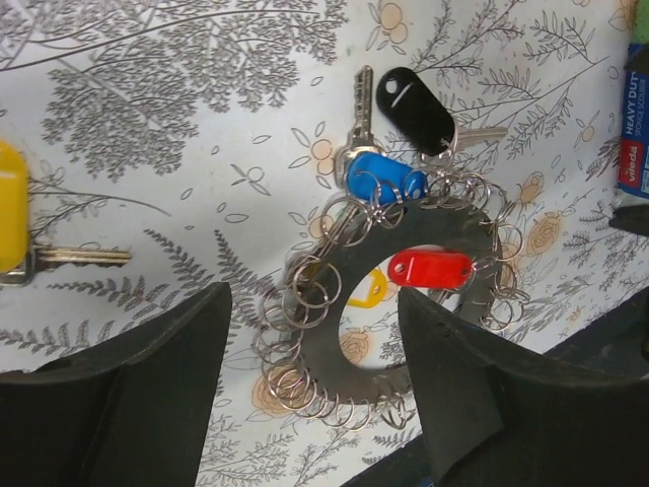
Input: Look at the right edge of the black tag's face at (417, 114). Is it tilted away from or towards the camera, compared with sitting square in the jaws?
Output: away
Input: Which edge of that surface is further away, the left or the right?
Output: the right edge
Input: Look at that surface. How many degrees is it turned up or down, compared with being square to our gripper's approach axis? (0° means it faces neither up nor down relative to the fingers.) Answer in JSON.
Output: {"direction": "up", "degrees": 27}
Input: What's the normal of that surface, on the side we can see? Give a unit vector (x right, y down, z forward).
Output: [0.32, 0.37, -0.87]
